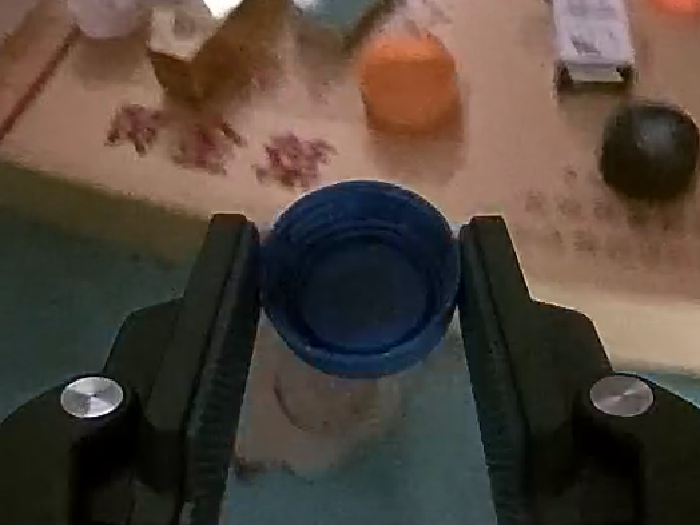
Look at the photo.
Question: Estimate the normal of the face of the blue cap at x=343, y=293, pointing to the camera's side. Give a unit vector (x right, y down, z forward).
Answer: [-0.23, -0.21, -0.95]

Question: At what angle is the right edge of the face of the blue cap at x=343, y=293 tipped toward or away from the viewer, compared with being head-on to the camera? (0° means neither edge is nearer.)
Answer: Toward by 14°.

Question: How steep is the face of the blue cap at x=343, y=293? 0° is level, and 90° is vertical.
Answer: 23°.

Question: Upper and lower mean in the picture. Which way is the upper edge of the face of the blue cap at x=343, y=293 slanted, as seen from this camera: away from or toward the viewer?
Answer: Away.

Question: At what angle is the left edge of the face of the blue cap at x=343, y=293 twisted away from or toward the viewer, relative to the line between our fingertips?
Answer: Away by 13°.

